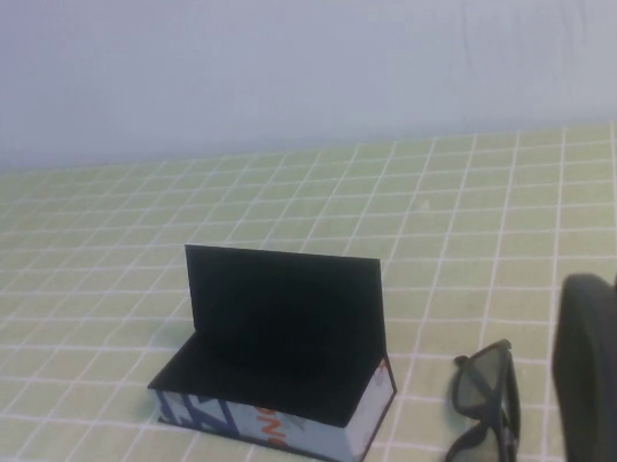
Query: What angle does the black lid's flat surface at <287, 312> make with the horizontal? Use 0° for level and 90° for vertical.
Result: 68 deg.
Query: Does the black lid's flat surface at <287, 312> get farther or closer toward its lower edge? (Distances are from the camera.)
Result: Farther.
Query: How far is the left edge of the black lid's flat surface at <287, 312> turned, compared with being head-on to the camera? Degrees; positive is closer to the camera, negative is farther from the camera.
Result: -32
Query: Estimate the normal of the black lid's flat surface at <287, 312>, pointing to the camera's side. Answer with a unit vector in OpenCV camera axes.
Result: x=-0.48, y=0.23, z=-0.85
